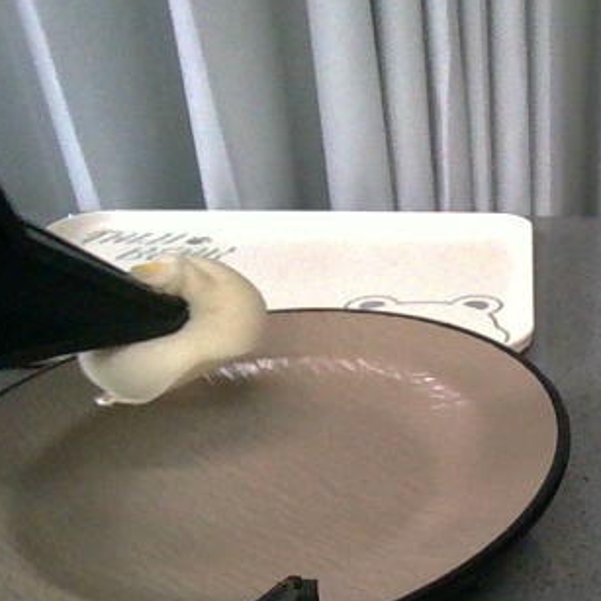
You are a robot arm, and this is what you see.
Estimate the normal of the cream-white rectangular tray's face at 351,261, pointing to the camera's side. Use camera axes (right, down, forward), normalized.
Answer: x=-0.14, y=-0.91, z=-0.38
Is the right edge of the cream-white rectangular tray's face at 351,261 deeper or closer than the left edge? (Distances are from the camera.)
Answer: closer
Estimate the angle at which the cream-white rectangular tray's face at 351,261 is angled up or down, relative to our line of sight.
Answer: 70° up
